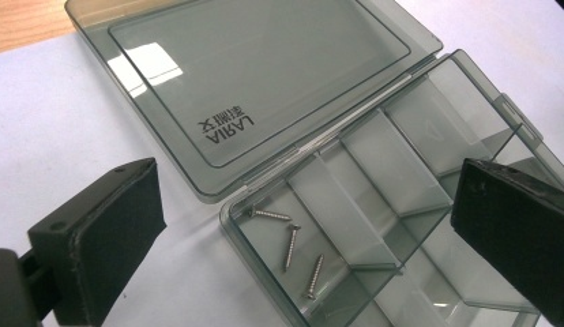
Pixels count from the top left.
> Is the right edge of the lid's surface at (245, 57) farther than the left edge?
yes
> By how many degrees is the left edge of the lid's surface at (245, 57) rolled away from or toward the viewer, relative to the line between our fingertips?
17° toward the viewer
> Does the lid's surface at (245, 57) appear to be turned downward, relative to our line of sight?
no
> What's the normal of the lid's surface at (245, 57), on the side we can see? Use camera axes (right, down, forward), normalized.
[0.32, -0.33, -0.89]
